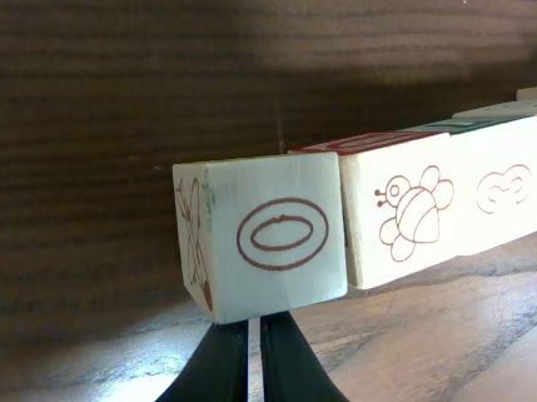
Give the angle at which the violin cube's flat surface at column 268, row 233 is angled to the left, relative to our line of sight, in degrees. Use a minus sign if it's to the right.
-23
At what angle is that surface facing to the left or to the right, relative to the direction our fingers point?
22 degrees to the right.
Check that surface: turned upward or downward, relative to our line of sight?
Downward.
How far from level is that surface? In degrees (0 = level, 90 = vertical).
2 degrees.
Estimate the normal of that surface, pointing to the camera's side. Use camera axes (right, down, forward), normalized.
(0.38, 0.11, -0.92)
